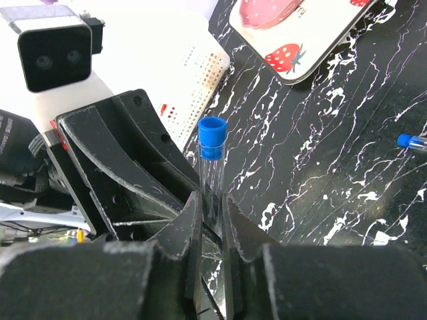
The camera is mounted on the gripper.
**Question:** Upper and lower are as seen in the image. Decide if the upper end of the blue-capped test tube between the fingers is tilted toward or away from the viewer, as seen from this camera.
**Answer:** Toward.

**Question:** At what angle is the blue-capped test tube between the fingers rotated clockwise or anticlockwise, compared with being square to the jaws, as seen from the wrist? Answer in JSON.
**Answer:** {"direction": "clockwise", "degrees": 1}

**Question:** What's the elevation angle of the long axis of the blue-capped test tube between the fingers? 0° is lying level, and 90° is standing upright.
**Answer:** 30 deg.

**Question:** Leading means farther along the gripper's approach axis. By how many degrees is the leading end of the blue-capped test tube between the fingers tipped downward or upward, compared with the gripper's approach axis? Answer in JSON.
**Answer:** {"direction": "up", "degrees": 71}

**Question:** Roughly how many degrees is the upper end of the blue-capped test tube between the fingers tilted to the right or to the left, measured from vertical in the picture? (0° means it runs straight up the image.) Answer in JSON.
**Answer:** {"direction": "none", "degrees": 0}

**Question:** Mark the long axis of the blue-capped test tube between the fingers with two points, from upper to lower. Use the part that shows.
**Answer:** (213, 117) and (212, 237)

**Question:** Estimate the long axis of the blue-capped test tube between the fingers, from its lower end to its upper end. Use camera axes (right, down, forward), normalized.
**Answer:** (0.01, -0.87, -0.50)

